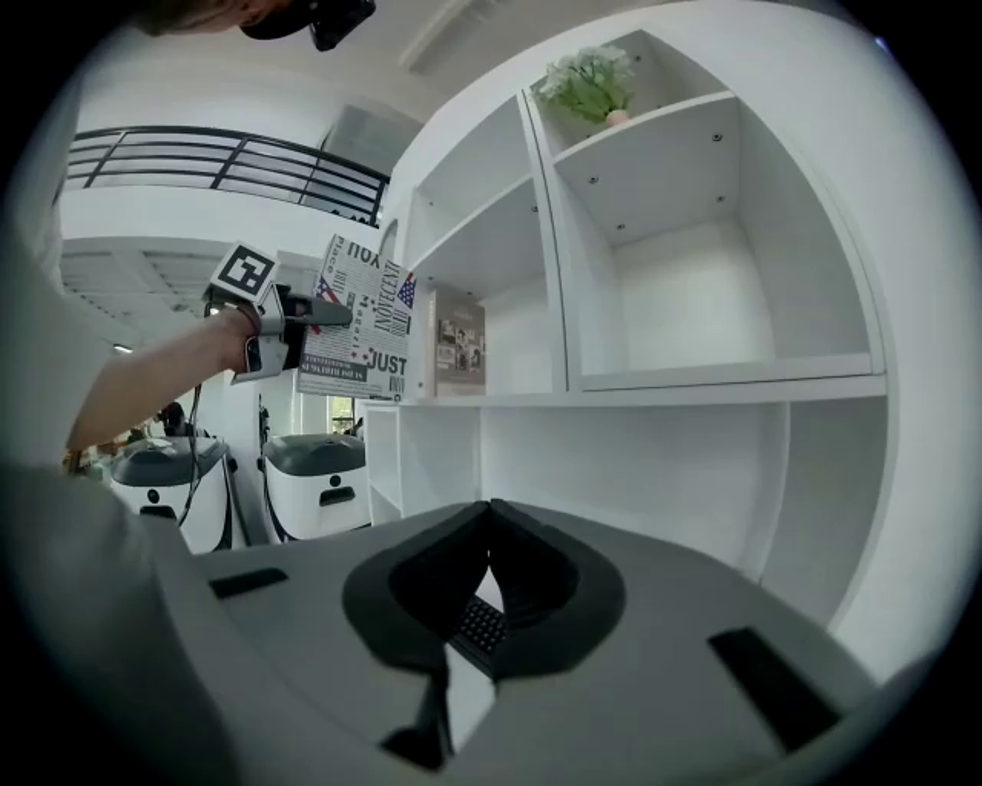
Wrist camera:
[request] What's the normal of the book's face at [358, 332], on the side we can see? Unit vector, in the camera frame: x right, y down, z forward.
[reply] (0.82, -0.01, -0.57)
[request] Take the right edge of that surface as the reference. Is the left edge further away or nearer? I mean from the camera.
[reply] nearer
